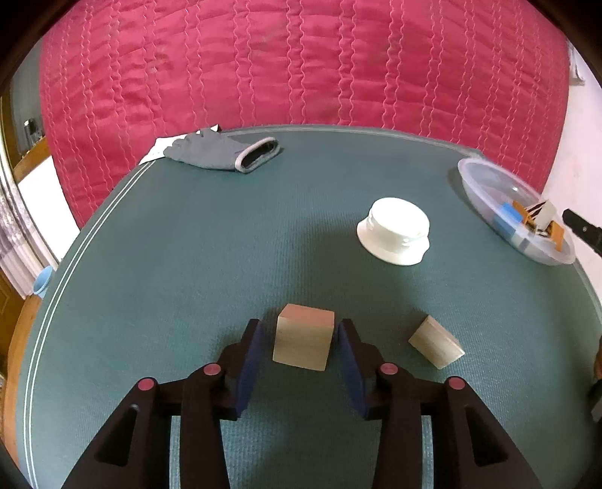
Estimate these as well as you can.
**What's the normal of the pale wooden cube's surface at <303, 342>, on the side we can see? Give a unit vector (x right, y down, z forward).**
x=-0.18, y=0.11, z=-0.98

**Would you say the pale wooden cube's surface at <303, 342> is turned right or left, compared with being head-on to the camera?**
Left

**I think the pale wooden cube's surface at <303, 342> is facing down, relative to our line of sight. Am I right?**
Yes

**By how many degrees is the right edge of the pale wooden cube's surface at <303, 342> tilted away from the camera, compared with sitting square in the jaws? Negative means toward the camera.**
-11

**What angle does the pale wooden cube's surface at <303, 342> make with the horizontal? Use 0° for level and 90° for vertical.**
53°

